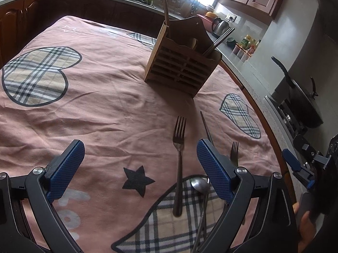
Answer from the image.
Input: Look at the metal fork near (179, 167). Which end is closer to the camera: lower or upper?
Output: The lower end.
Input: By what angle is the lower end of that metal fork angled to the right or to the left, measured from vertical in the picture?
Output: 0°.
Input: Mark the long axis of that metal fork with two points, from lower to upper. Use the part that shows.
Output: (177, 216) and (177, 116)
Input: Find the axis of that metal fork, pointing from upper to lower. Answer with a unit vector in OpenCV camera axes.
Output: x=0.01, y=0.78, z=-0.63
